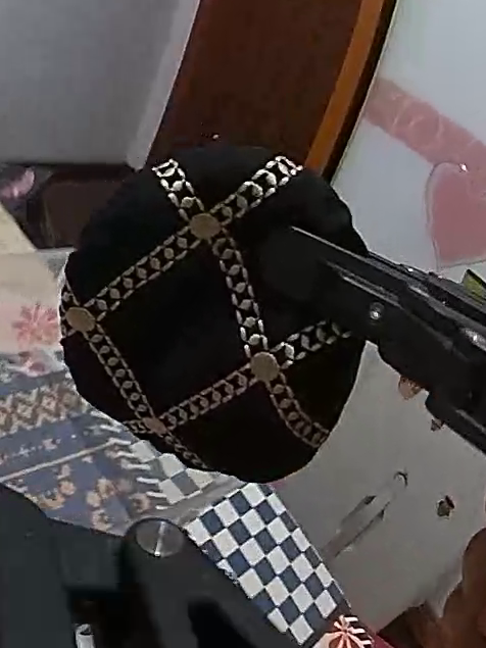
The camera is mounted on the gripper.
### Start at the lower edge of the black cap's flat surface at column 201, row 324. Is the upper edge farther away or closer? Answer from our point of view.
Closer

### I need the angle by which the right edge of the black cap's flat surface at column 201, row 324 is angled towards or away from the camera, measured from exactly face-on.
5° towards

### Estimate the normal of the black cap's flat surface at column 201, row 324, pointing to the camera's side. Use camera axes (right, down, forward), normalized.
x=-0.01, y=0.20, z=-0.98

